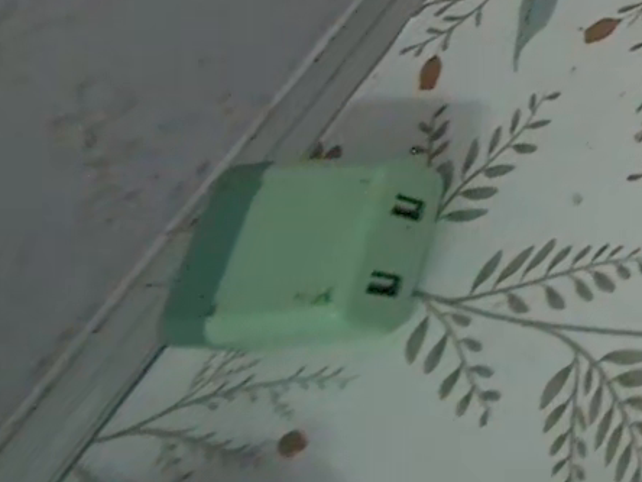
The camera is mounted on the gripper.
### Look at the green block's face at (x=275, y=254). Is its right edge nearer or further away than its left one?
Nearer.

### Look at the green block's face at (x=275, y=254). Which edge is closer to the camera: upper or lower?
Lower.

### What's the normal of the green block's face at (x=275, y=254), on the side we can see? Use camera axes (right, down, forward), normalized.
[-0.56, -0.23, -0.80]

